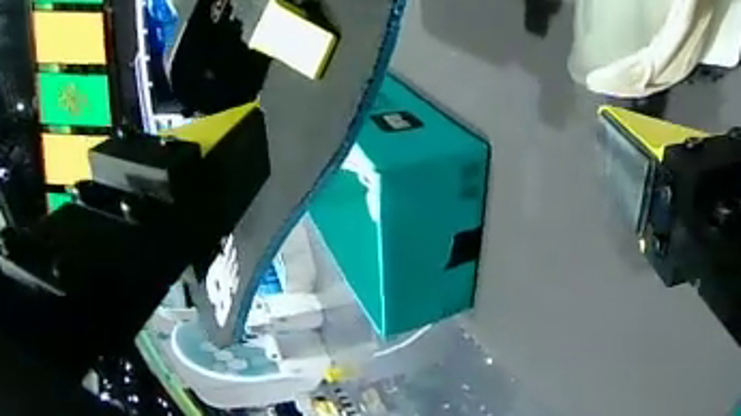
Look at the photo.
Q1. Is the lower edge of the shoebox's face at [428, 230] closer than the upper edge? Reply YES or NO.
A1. NO

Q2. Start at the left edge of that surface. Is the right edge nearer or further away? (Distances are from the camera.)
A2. further away

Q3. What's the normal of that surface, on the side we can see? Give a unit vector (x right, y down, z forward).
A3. [0.39, 0.51, -0.76]

